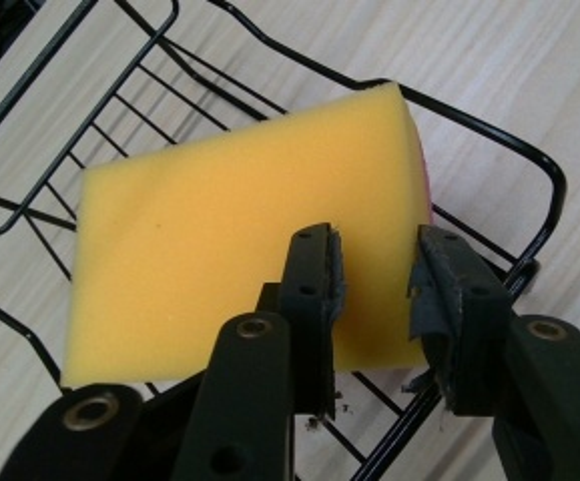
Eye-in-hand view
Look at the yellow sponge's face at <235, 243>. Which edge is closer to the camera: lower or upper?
the lower edge
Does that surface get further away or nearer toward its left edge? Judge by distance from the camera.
further away
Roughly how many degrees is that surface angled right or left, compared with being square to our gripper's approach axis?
14 degrees left
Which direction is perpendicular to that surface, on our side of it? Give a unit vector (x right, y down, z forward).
x=-0.32, y=-0.14, z=-0.94
